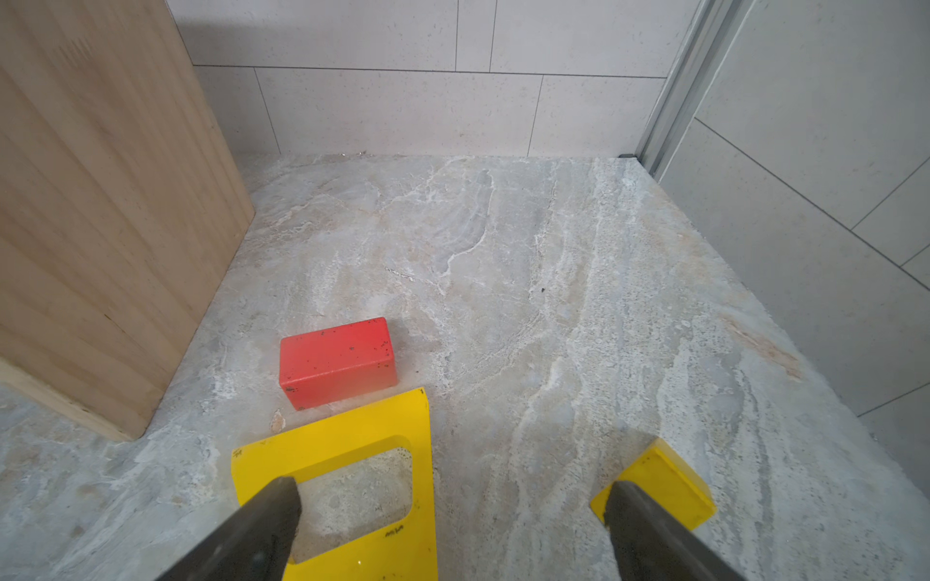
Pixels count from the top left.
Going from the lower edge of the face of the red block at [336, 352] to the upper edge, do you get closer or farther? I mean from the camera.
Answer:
Farther.
